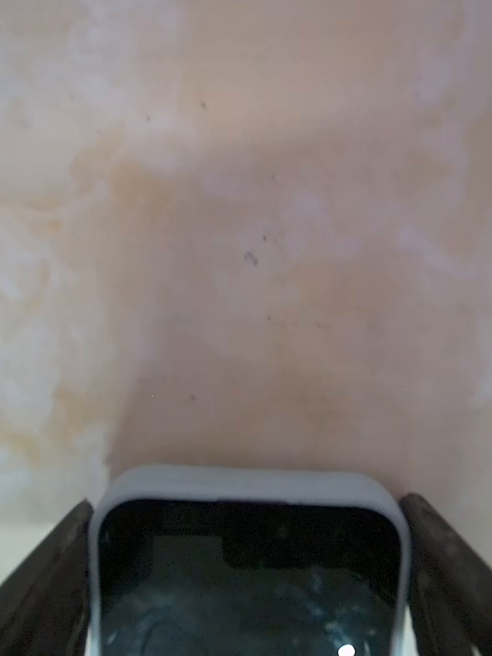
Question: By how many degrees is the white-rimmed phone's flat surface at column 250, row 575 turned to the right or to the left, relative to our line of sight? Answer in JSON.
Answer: {"direction": "none", "degrees": 0}

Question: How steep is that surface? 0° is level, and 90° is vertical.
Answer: 6 deg

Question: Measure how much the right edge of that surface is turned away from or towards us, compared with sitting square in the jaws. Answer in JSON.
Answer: {"direction": "towards", "degrees": 1}

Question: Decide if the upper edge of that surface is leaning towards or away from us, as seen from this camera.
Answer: towards

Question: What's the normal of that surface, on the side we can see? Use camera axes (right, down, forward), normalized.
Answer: x=-0.01, y=0.15, z=-0.99

